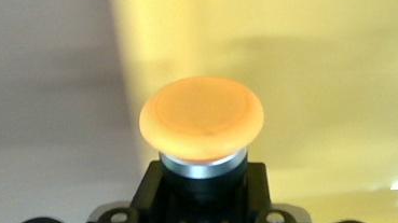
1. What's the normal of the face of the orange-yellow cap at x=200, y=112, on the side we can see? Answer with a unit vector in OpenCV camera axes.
x=-0.01, y=-0.71, z=-0.71
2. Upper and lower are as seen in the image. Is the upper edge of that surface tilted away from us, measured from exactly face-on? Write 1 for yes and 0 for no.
1
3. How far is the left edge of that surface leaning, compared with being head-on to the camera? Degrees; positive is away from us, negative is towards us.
0
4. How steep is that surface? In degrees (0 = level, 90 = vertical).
80 deg
